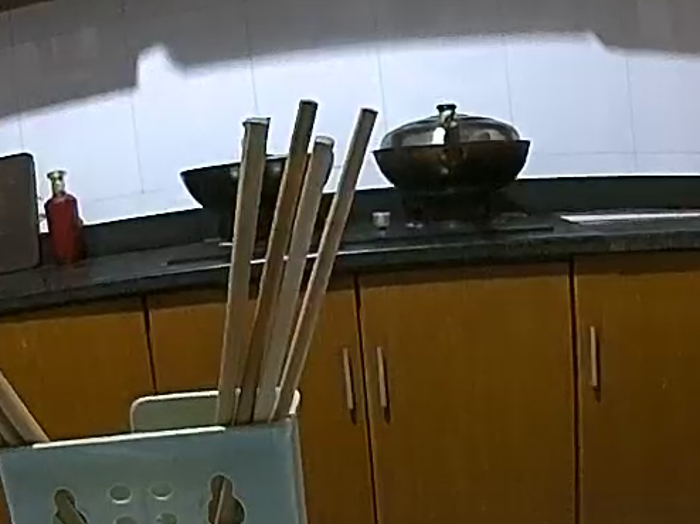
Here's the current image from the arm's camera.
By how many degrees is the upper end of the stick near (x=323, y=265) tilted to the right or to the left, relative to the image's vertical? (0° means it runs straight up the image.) 17 degrees to the right
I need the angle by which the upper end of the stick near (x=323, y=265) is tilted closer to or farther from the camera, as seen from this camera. 9 degrees closer to the camera
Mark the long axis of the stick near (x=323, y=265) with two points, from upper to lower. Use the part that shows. (x=371, y=109) and (x=277, y=422)
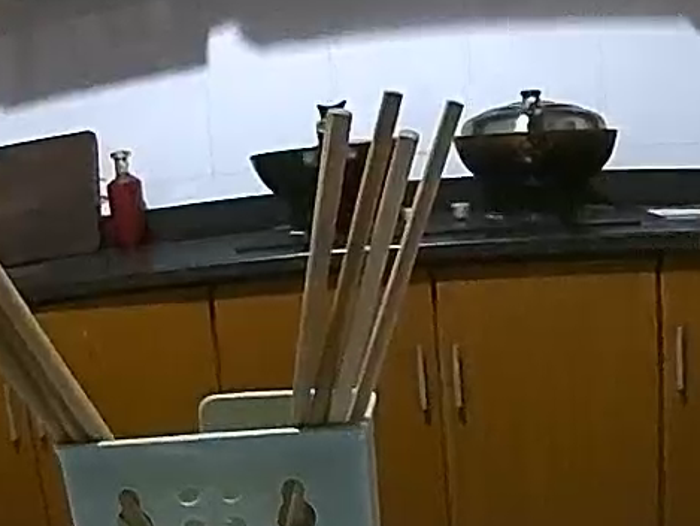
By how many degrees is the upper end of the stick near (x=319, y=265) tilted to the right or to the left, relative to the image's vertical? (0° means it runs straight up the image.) 7 degrees to the right
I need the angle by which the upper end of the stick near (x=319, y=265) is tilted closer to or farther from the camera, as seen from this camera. 23 degrees closer to the camera
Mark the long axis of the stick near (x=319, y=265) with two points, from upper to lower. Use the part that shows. (x=338, y=109) and (x=301, y=423)
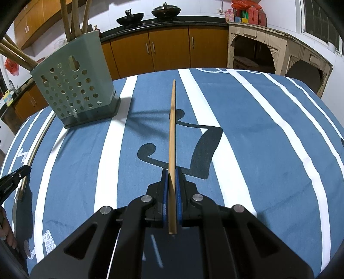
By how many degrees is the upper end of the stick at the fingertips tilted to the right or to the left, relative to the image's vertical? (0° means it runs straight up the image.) 1 degree to the right
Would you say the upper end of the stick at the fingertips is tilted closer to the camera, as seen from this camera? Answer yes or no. no
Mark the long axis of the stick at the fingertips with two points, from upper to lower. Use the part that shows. (x=173, y=79) and (x=171, y=234)
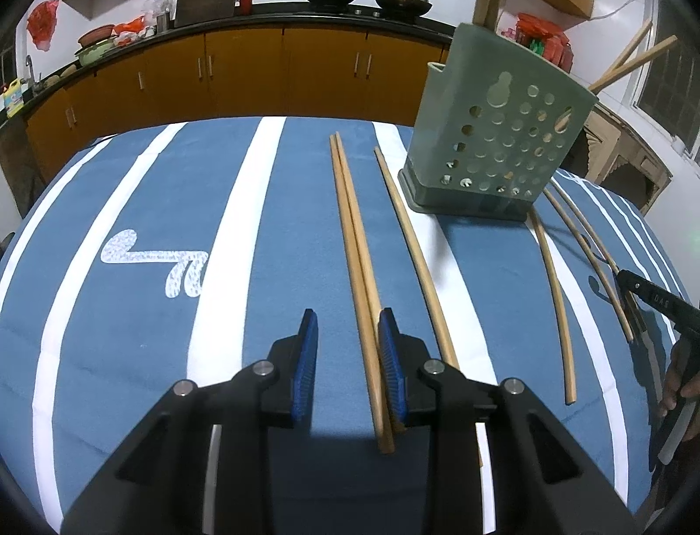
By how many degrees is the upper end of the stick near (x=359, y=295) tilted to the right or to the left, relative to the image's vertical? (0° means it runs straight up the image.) 10 degrees to the left
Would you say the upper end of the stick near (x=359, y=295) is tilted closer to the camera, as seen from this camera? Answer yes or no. no
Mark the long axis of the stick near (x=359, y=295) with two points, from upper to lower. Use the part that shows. (x=331, y=135) and (x=387, y=453)
